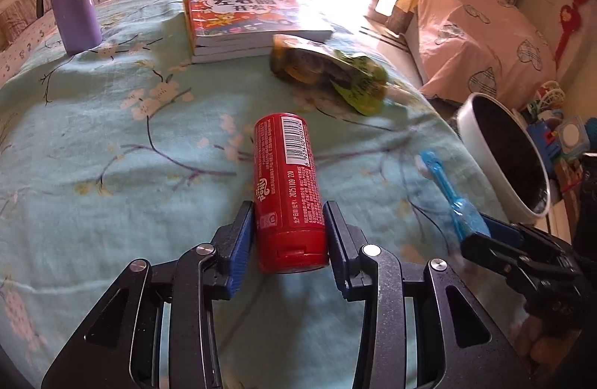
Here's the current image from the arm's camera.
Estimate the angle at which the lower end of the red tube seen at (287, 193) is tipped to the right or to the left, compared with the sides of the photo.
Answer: 5 degrees right
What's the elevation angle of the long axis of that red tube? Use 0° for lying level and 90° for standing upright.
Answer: 3 degrees
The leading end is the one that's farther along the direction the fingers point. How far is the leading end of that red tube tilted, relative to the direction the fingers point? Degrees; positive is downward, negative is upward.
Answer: -37
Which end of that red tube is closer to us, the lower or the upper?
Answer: Lower
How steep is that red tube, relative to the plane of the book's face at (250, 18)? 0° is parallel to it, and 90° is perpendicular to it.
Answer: 3 degrees
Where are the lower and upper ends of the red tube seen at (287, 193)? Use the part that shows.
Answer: (293, 272) and (280, 113)
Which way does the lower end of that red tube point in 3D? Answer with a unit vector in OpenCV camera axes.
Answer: [0.10, 0.90, -0.44]
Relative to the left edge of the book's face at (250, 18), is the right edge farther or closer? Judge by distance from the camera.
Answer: Farther
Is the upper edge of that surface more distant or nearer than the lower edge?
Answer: More distant
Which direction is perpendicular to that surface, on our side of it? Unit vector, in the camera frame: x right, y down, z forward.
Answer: [0.23, -0.40, -0.89]
